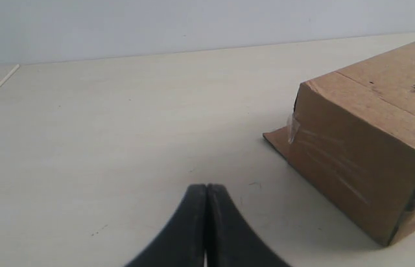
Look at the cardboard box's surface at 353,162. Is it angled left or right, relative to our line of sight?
Left
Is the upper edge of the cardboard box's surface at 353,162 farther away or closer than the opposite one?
Closer
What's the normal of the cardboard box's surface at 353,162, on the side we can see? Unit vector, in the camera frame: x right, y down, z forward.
x=-0.89, y=0.27, z=-0.37
